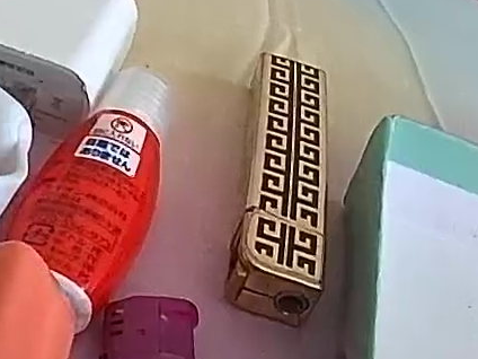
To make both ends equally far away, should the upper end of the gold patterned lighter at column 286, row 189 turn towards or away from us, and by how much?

Turn it 47° towards us

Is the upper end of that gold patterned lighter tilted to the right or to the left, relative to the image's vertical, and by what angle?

5° to the right

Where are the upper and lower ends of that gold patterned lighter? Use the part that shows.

column 293, row 55 and column 269, row 322

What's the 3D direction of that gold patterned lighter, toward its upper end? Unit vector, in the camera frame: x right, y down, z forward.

x=0.12, y=-0.69, z=0.71

